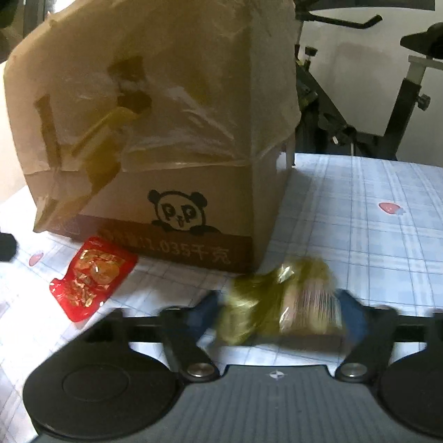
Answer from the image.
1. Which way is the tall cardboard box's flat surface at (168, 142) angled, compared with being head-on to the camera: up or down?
Down
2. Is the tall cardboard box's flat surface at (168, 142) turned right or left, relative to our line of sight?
Left
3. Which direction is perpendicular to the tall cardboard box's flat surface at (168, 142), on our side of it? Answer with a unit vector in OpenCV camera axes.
(-0.34, 0.57, -0.74)
